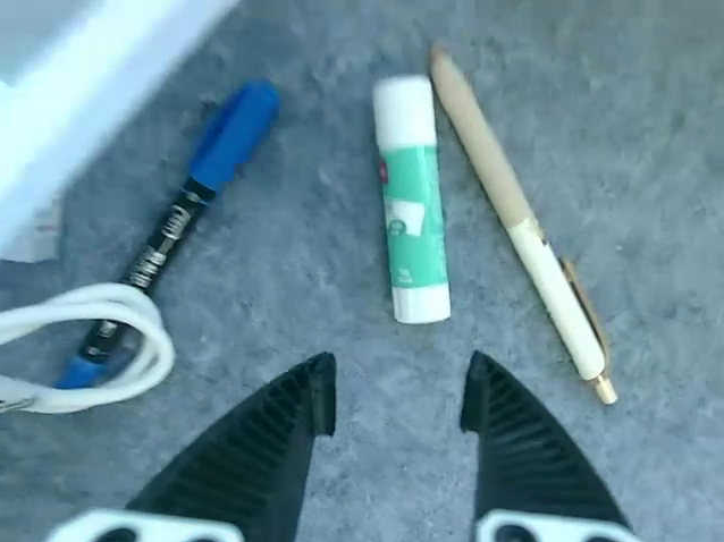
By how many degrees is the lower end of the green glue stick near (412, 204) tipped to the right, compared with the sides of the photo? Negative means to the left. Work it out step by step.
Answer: Ends: lower (422, 323); upper (402, 76)
Result: 5
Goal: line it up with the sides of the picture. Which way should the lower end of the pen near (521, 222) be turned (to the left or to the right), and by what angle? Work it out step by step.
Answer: Ends: lower (616, 401); upper (430, 49)
Result: Turn it 28° left.
